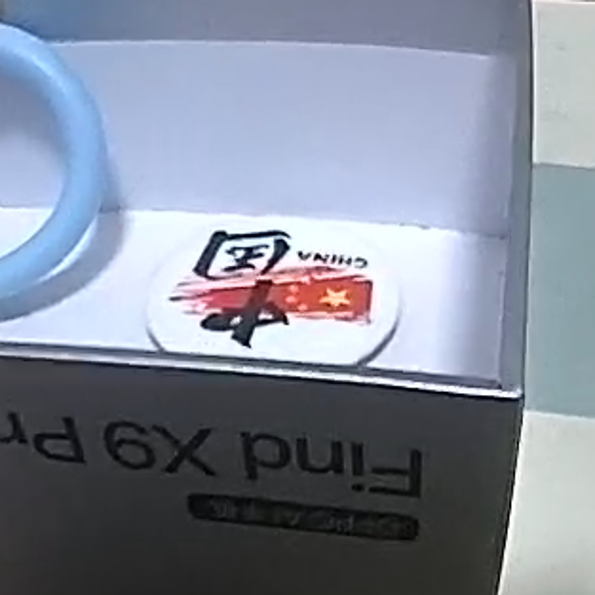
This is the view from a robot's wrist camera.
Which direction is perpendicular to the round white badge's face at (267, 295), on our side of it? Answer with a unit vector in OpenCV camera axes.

x=-0.04, y=-0.77, z=-0.63

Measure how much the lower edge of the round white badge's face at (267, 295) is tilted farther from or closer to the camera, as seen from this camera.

Closer by 51°.

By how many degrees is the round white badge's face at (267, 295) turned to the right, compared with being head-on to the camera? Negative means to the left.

-5

